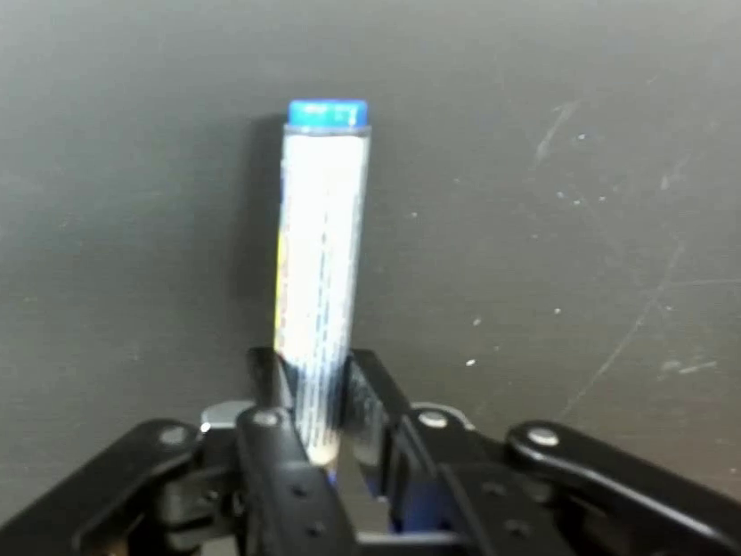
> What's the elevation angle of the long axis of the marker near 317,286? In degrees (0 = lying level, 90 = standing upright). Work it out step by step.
Ends: upper 320,99; lower 315,467
Axis, lower to upper (right, down, forward): (0.04, -0.95, -0.32)
Up: (0.32, 0.34, -0.89)
Result: 2 degrees
